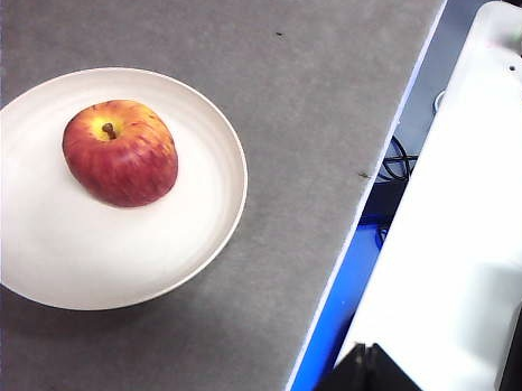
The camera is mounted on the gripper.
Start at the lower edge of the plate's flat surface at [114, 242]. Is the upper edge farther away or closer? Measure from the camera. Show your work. Normal (right, down, forward): (-0.03, -0.45, -0.89)
Result: Farther away
